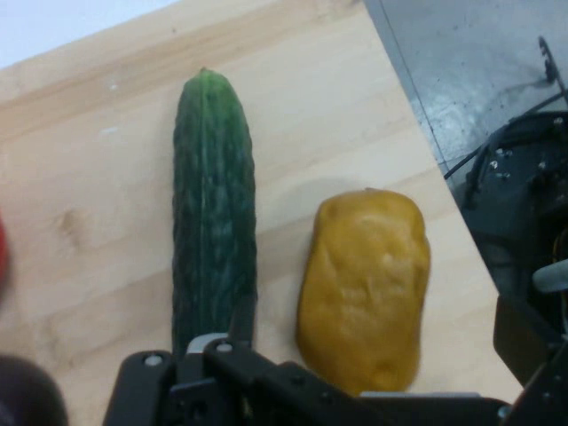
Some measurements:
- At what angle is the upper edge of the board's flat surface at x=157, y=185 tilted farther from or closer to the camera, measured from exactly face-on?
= 15 degrees farther from the camera.
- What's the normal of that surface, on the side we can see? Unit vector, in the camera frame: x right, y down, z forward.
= x=-0.05, y=-0.19, z=-0.98
